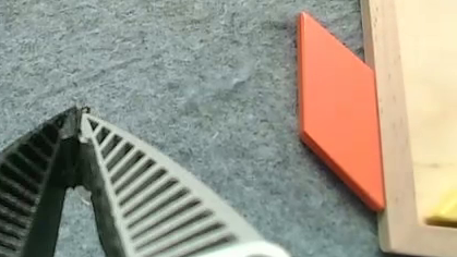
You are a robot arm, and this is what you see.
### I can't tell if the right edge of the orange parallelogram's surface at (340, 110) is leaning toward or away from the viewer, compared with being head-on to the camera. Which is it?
away

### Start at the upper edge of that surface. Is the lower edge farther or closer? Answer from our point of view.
closer

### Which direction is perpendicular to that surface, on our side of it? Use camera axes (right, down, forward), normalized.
(0.12, -0.22, -0.97)

